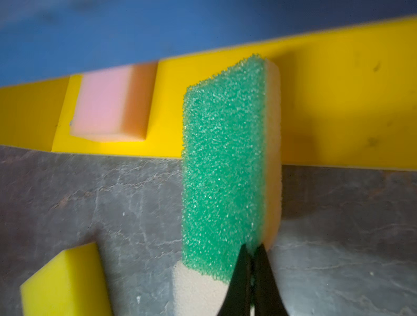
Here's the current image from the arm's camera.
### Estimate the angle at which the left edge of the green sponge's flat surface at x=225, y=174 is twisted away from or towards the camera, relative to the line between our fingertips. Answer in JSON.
{"direction": "away", "degrees": 34}

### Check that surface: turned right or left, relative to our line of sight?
left

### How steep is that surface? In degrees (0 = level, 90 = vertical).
16°

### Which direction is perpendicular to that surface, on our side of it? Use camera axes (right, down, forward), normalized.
[-0.72, -0.11, -0.69]

